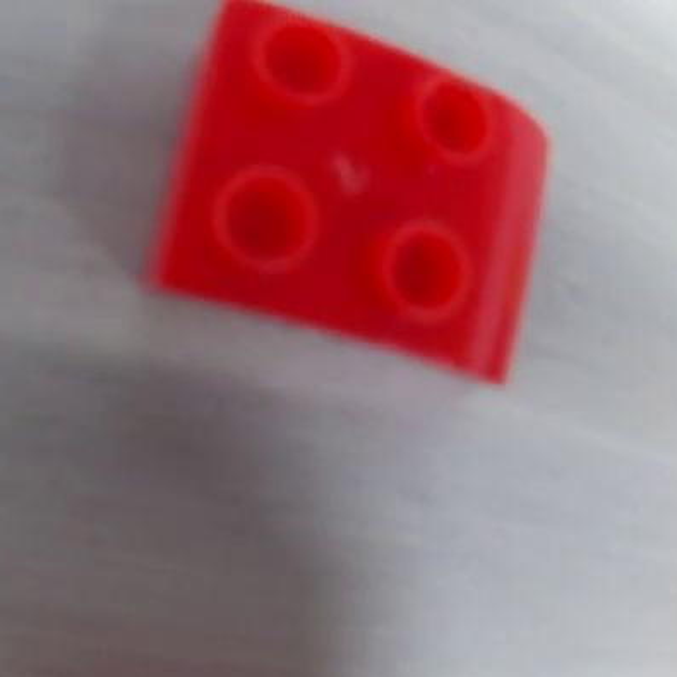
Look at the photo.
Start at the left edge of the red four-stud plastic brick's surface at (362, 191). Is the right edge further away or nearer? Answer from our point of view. further away
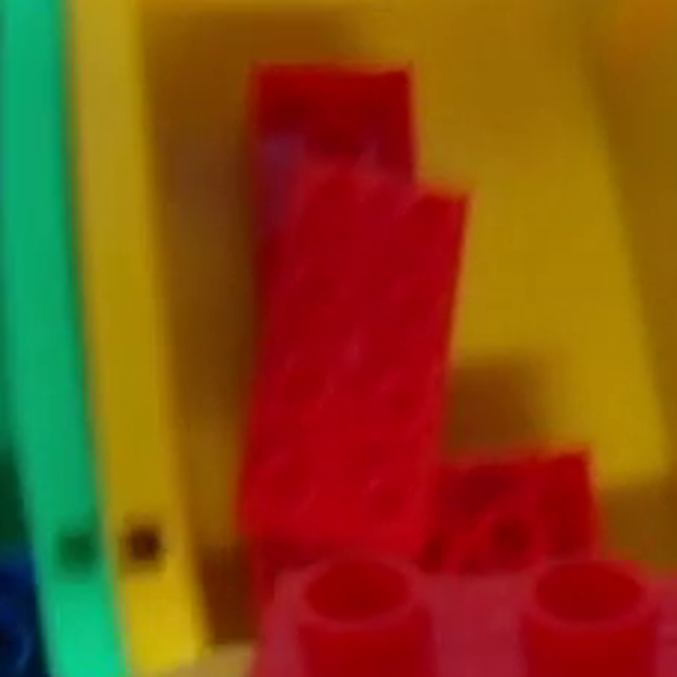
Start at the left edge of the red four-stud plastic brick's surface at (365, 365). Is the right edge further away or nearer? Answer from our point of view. further away
